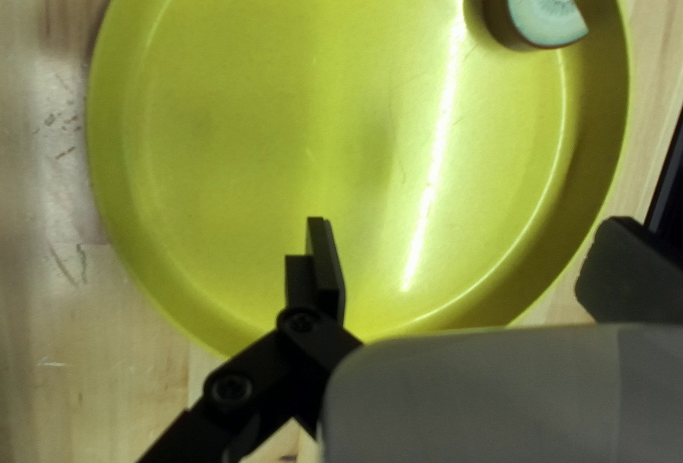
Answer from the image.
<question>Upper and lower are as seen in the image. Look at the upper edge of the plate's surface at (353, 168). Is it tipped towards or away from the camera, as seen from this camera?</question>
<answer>Towards.</answer>
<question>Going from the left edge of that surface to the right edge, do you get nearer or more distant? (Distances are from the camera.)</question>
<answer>More distant.</answer>
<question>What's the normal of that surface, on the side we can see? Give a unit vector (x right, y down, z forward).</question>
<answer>[0.21, 0.30, -0.93]</answer>
